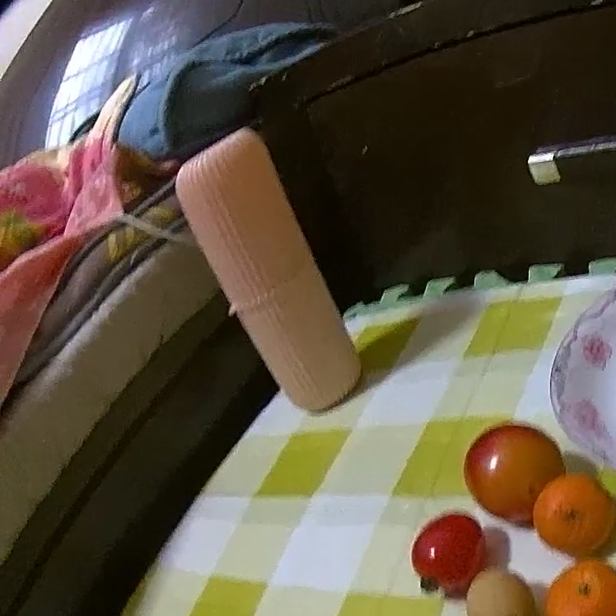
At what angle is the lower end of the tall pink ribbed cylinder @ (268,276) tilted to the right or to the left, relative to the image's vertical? 26 degrees to the right
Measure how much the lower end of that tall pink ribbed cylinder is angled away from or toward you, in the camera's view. 16 degrees away from me
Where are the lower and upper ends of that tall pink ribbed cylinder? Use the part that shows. (336,405) and (211,145)
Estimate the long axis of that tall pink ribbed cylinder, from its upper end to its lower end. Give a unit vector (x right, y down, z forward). [0.45, 0.83, 0.33]
